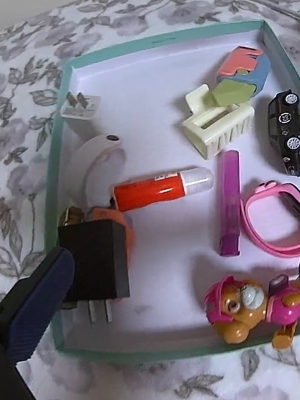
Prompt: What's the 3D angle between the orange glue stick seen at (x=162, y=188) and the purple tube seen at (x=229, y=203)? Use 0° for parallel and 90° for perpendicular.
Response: 71°.

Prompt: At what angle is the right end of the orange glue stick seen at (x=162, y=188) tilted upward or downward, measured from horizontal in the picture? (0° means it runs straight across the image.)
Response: 14° up.

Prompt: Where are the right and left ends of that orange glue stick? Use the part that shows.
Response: (x=212, y=175) and (x=112, y=201)

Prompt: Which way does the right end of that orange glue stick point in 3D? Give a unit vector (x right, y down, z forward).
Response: [0.97, -0.25, -0.01]

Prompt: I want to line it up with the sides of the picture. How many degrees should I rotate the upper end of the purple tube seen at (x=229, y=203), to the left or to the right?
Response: Turn it 1° right.

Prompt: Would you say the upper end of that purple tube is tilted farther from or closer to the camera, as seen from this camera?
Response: Farther.

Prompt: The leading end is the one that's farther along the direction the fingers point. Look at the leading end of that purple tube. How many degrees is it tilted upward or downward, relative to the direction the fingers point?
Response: 47° up.

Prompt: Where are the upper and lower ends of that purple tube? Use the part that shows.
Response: (x=228, y=150) and (x=229, y=256)

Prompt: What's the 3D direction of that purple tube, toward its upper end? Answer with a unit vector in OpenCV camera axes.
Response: [0.11, -0.92, 0.36]

